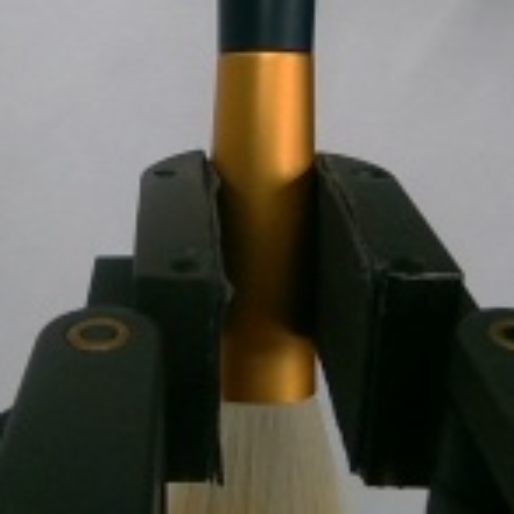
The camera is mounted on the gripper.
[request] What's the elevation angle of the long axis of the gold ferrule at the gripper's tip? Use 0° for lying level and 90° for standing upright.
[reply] 23 degrees.
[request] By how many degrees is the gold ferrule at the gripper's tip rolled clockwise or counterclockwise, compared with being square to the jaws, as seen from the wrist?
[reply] 2 degrees CCW.
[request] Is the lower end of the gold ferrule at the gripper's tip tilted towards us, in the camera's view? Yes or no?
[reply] No.
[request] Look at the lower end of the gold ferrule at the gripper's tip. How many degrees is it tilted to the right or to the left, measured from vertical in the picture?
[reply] 1 degree right.
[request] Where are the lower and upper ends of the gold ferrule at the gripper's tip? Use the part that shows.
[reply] (269,400) and (263,52)
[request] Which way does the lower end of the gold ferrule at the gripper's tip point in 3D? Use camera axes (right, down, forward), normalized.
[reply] x=0.02, y=0.98, z=0.19
